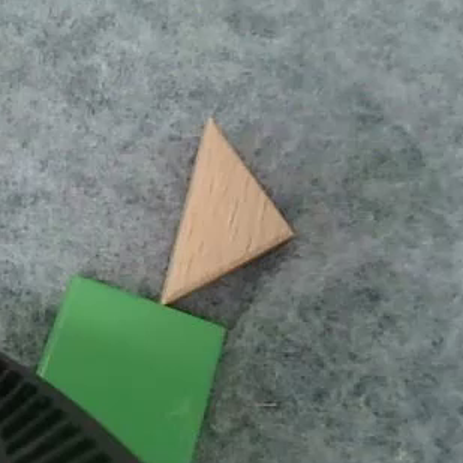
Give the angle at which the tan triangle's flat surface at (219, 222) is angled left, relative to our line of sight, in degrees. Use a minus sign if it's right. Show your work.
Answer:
Normal (right, down, forward): (0.31, -0.29, -0.91)
Result: -18
